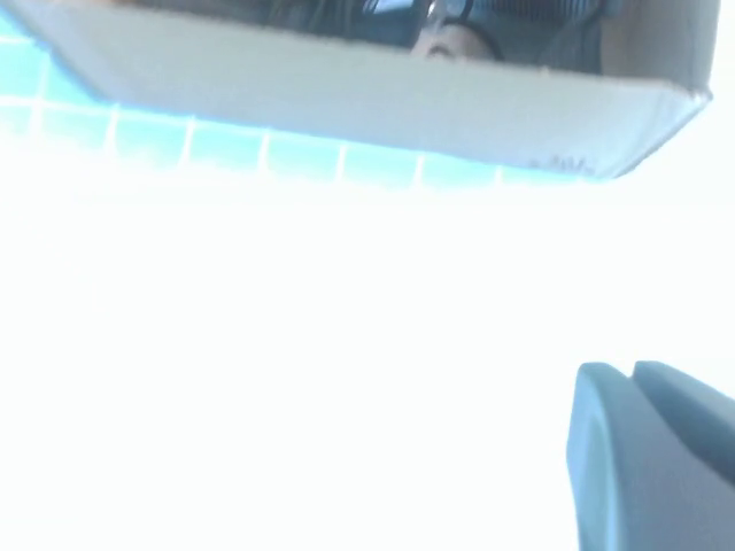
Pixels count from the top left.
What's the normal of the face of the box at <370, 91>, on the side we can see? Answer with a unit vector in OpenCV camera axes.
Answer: [-0.14, 0.98, -0.14]
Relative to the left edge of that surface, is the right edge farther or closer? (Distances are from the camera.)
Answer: Closer
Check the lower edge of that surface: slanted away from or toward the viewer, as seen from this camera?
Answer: Away
